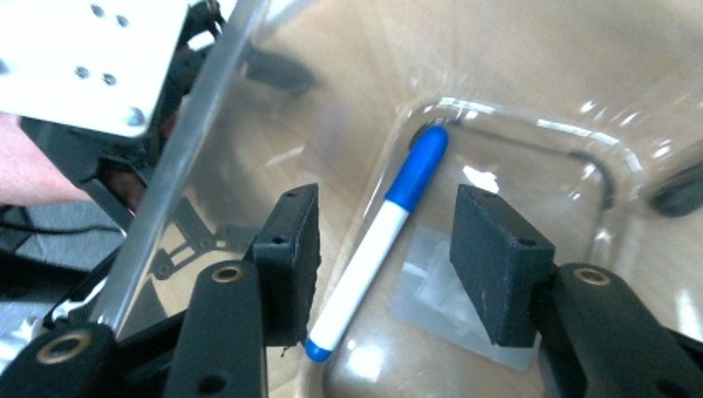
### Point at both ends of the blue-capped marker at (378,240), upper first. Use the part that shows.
(441,127) and (311,359)

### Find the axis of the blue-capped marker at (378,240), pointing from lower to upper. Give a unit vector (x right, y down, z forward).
x=0.49, y=-0.87, z=0.00

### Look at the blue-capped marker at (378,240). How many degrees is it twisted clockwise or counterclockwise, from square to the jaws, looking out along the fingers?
CW by 30°

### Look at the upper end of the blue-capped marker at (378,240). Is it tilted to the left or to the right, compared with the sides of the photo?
Right

